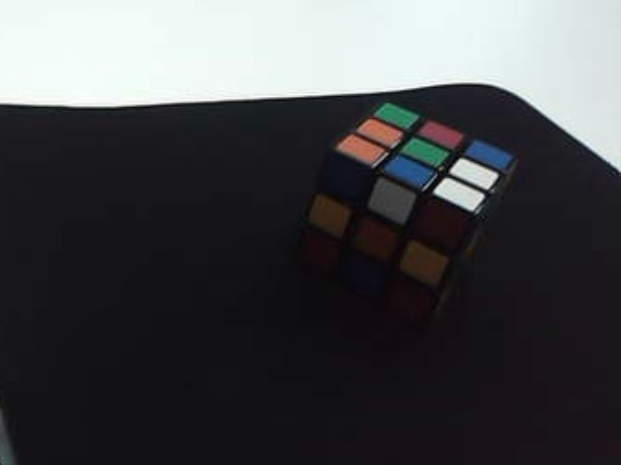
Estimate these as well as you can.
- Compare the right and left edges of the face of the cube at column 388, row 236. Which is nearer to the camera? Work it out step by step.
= Normal (right, down, forward): (-0.43, 0.44, -0.79)
Result: right
